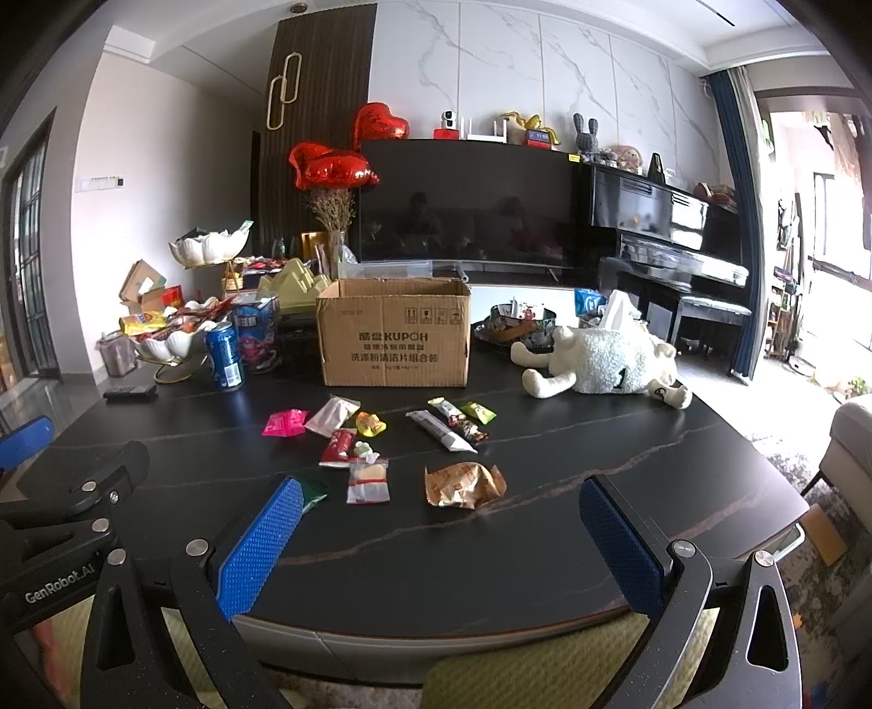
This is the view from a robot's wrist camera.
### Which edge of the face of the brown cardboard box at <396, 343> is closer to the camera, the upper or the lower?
The upper edge.

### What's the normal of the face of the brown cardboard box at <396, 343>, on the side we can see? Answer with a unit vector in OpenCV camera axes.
(0.02, 0.41, -0.91)

